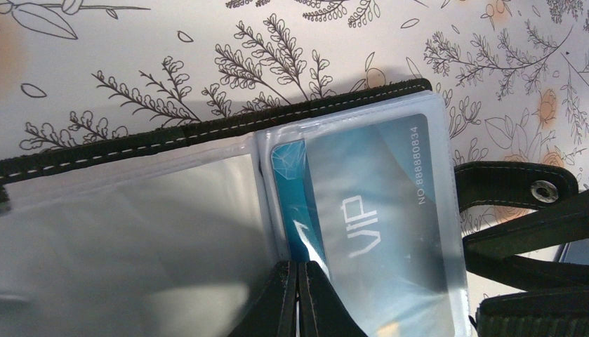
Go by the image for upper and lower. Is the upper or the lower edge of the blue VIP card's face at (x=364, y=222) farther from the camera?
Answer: lower
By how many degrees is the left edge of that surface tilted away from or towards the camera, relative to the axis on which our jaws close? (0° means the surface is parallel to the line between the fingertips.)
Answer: towards by 17 deg
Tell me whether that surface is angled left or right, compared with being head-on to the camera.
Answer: right
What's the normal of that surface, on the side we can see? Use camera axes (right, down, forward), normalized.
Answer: (0.28, 0.12, -0.95)
